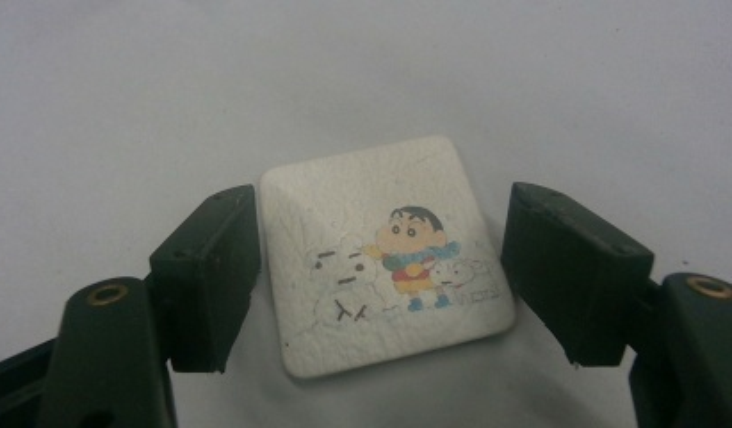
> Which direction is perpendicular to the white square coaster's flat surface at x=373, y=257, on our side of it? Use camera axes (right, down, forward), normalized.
[0.01, -0.39, -0.92]
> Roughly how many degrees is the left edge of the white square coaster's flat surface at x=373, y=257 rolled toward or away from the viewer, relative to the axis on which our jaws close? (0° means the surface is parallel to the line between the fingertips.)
Away by 1 degree
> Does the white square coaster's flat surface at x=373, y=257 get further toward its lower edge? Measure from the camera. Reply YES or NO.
NO
